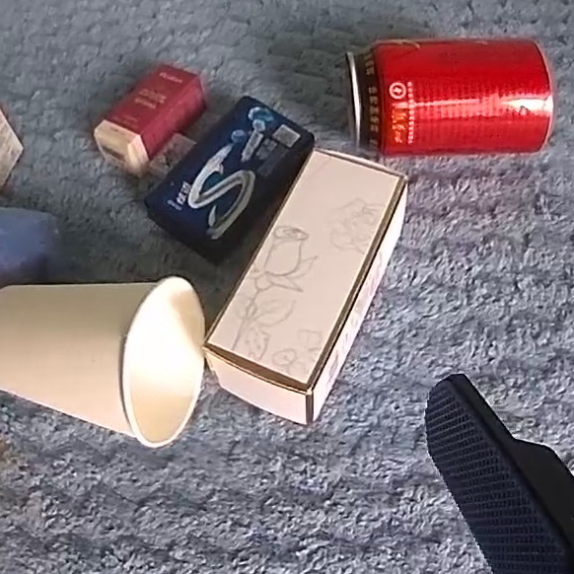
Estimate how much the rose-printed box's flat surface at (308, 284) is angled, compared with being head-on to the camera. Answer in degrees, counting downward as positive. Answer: -28
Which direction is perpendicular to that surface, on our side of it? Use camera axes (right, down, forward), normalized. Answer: [-0.04, -0.47, -0.88]
